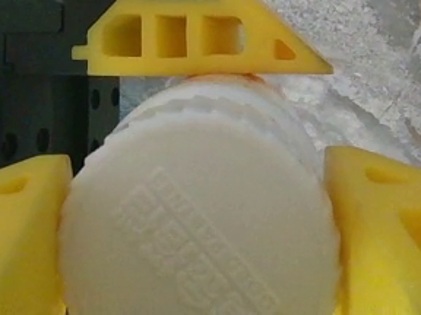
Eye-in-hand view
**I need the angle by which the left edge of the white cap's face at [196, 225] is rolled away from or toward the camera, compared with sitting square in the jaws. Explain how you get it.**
Normal (right, down, forward): [-0.06, 0.12, -0.99]
Line between the fingertips: [1.00, -0.02, 0.02]
Result: away by 5 deg

